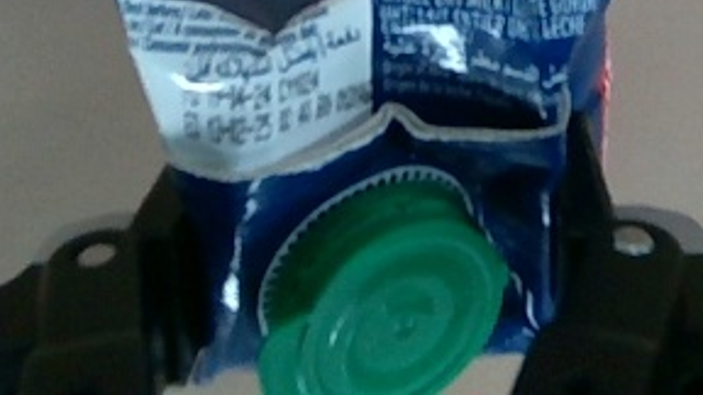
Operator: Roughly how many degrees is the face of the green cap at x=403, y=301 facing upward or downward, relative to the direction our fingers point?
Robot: 6° downward.
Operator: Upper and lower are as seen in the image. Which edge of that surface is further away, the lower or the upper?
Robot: The lower edge.
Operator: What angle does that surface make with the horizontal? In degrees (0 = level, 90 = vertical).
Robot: 17°.
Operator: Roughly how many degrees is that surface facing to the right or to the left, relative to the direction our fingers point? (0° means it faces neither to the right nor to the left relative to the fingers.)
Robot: 15° to the right.
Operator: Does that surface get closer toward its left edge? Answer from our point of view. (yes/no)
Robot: Yes.
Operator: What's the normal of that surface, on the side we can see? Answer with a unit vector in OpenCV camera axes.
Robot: [0.18, 0.55, -0.82]
